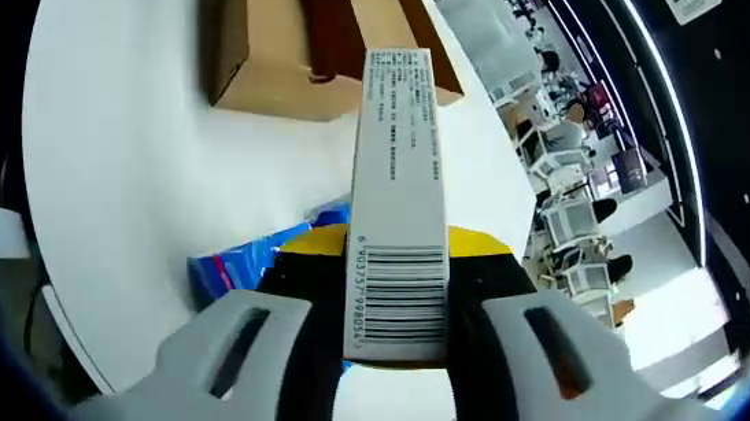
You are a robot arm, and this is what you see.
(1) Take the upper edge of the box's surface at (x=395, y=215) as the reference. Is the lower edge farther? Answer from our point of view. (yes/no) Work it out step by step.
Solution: Normal (right, down, forward): (-0.03, -0.29, -0.96)
Result: No
